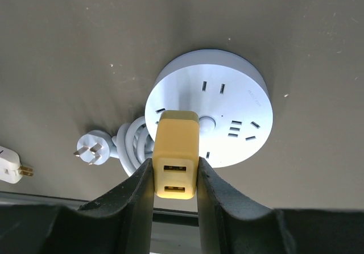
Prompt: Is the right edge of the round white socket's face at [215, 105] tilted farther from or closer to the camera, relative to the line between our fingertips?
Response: closer to the camera

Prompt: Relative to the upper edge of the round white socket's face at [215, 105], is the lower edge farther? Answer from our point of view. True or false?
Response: true

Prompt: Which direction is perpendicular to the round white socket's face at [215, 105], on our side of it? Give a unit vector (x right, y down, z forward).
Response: x=-0.15, y=0.60, z=-0.78

